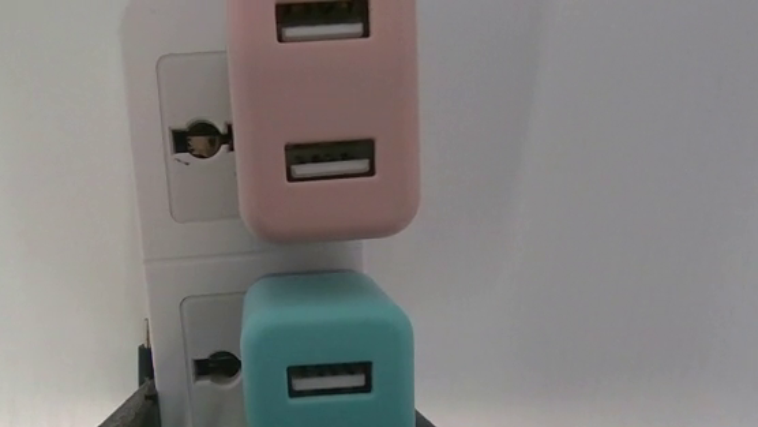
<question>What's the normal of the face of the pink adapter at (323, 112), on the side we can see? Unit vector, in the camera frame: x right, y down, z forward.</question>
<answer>[0.21, 0.06, -0.98]</answer>
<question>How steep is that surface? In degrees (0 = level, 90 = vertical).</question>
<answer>1°</answer>
